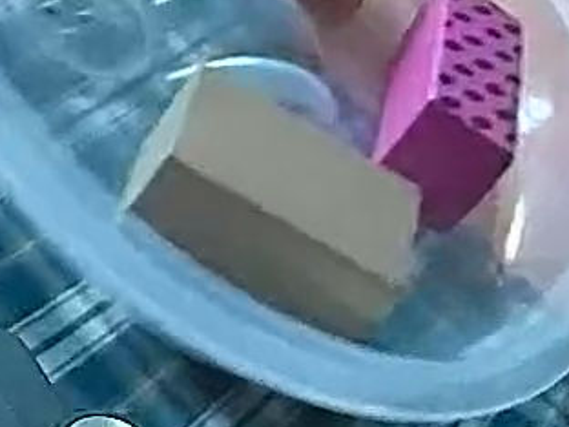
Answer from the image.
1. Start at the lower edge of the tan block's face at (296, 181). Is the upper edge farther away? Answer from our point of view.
Yes.
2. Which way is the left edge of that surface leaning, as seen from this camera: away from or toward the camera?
Toward the camera.
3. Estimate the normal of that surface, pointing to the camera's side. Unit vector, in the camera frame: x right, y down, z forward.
(0.50, -0.54, -0.67)
